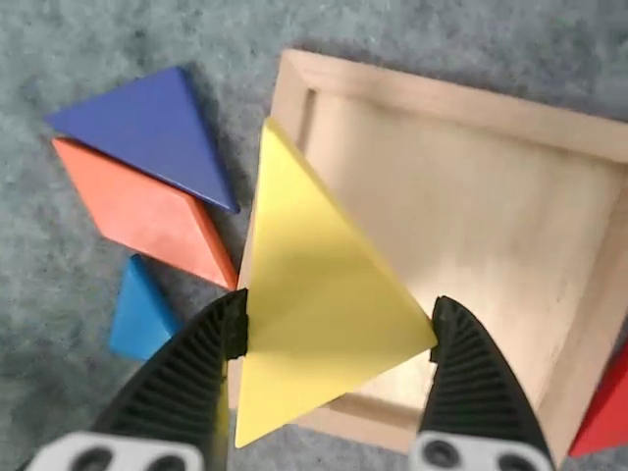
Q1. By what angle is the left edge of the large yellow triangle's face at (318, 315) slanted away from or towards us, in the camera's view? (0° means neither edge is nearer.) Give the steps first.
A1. Normal (right, down, forward): [-0.02, 0.43, -0.90]
Result: away from us by 1 degree

